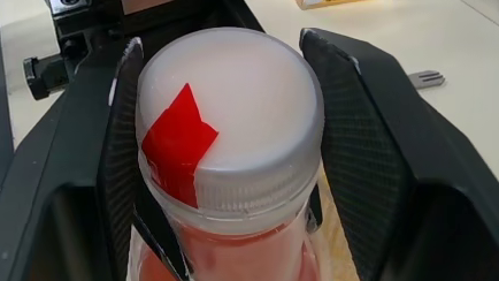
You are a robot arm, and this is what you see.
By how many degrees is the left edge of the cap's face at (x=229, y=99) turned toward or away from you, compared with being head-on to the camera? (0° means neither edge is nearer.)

3° toward me

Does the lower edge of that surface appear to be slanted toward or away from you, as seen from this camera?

Toward me

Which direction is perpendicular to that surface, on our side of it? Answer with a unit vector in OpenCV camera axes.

x=0.07, y=-0.56, z=-0.83

